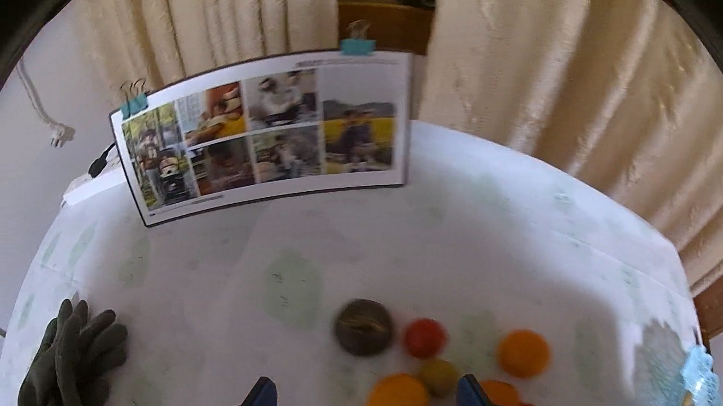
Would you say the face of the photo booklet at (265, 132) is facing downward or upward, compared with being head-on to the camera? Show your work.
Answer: Normal (right, down, forward): (0.16, 0.45, -0.88)
Result: Down
